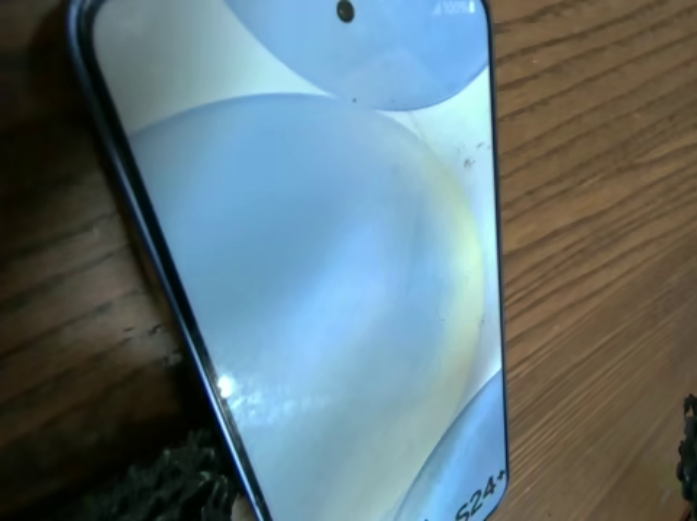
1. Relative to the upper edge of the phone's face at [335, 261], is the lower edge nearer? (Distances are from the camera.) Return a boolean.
false
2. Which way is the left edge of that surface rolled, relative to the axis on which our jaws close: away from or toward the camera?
toward
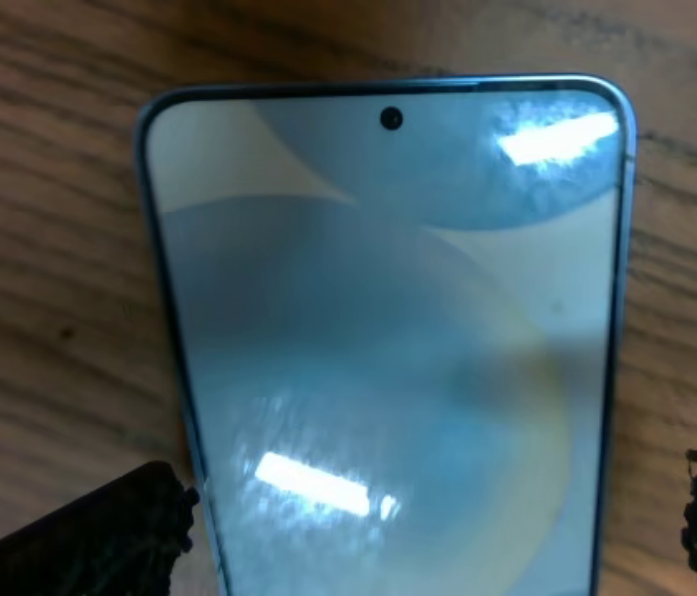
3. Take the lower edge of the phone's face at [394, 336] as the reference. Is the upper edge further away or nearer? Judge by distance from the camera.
nearer
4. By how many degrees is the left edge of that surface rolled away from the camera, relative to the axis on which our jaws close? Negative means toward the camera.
-6
